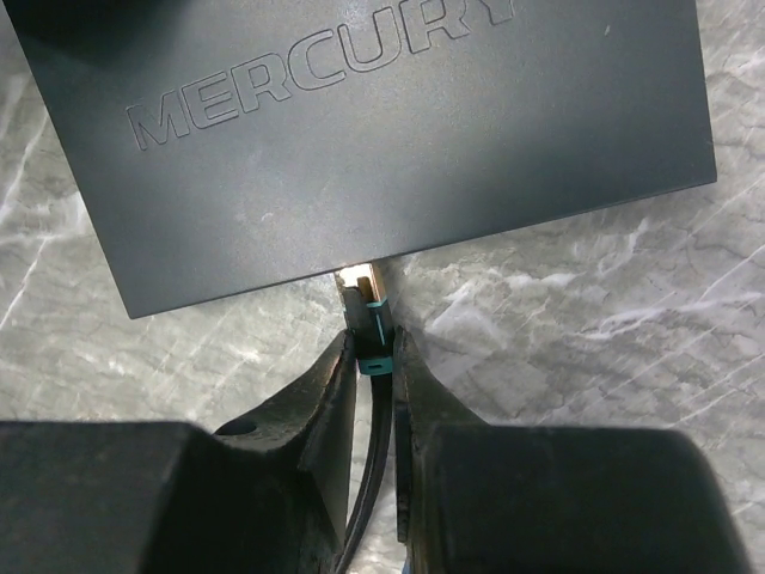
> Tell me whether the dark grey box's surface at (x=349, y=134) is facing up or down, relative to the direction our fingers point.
Up.
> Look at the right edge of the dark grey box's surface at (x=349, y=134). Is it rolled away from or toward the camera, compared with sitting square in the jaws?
Toward the camera.
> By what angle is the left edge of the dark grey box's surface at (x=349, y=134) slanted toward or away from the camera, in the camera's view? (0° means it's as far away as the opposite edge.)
15 degrees away from the camera.
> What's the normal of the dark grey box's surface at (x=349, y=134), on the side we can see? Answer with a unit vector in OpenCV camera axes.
x=-0.20, y=0.28, z=-0.94
